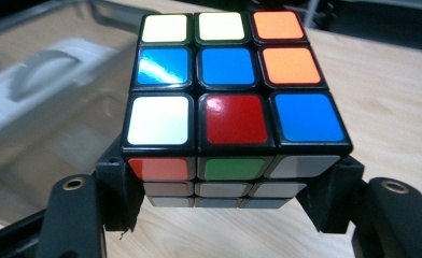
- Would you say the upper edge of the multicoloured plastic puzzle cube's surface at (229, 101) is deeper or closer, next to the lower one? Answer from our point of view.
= Deeper.
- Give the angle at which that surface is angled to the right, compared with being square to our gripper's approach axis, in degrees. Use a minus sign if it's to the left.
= -5
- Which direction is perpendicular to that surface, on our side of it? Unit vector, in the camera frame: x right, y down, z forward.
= (0.02, -0.45, -0.89)
